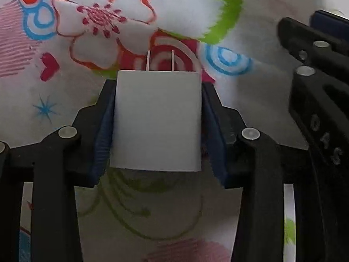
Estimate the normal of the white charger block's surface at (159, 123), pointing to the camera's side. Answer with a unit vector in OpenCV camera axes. x=0.01, y=0.01, z=-1.00
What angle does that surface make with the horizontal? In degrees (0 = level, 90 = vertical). 9°
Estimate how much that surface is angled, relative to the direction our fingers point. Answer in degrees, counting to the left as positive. 6
